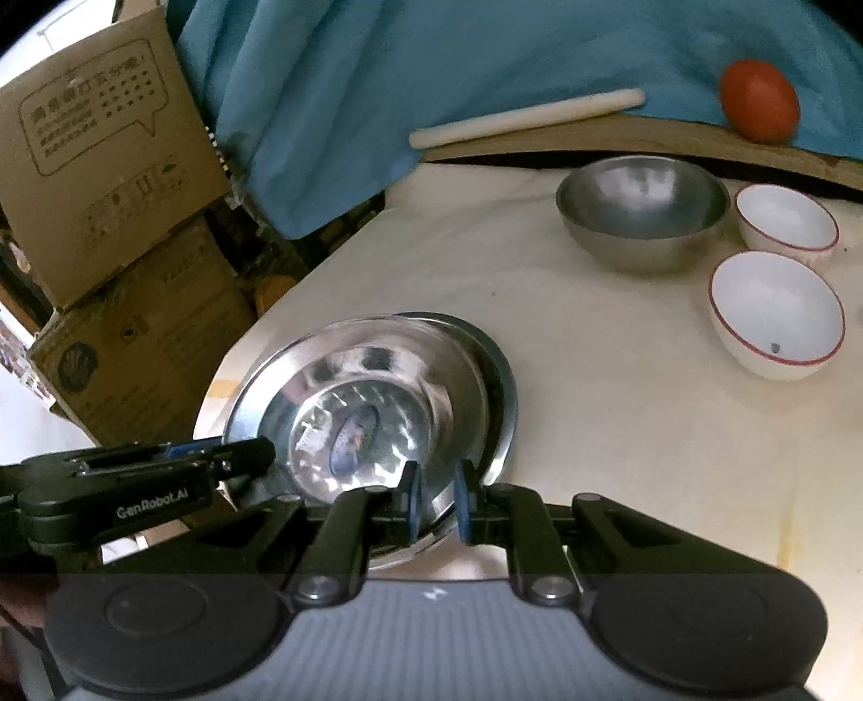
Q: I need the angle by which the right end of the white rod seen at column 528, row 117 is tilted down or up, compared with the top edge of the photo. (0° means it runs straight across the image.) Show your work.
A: Ends: right column 646, row 101; left column 411, row 147
Result: 11° up
